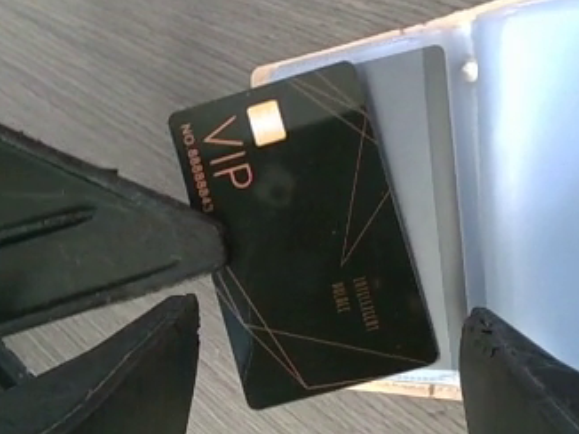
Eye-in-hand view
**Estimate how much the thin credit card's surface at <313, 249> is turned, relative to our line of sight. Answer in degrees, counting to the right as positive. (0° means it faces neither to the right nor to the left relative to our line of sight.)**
-1

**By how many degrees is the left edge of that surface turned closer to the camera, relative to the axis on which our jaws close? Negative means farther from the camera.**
1

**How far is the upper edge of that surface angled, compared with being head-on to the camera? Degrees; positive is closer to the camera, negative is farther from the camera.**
-1

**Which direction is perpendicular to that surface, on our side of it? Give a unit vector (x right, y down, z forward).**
x=-0.05, y=-0.06, z=-1.00

